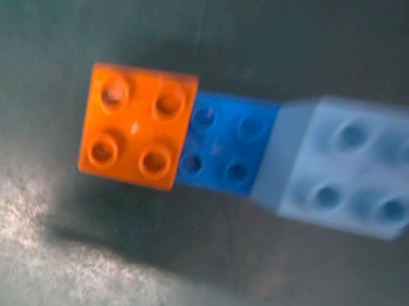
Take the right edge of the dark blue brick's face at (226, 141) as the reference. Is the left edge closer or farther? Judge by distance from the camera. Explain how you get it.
Normal (right, down, forward): [0.31, 0.07, -0.95]
Result: closer
